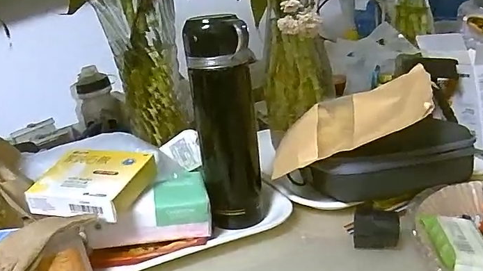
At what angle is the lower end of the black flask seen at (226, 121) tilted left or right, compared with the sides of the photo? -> Right by 9°.
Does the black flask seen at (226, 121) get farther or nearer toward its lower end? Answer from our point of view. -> Farther.
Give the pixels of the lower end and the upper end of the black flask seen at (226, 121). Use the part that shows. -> (241, 229) and (208, 14)
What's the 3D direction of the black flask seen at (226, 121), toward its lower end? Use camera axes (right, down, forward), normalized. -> x=0.12, y=0.95, z=0.30
